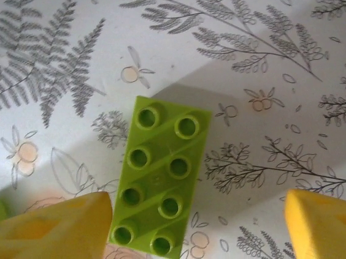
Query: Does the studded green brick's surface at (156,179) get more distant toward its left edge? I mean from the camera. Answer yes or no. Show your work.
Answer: Normal (right, down, forward): x=-0.14, y=0.11, z=-0.98
Result: Yes
